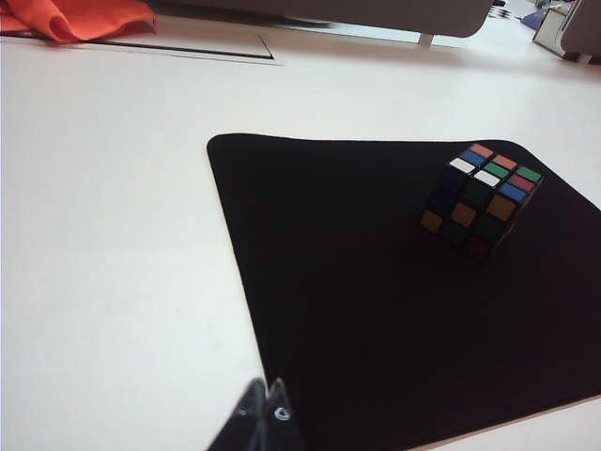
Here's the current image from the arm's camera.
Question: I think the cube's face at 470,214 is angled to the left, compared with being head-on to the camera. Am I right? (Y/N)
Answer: Y

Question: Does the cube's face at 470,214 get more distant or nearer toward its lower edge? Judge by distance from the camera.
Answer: More distant.

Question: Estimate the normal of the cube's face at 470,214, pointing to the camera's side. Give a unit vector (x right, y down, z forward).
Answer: [-0.63, 0.38, -0.67]

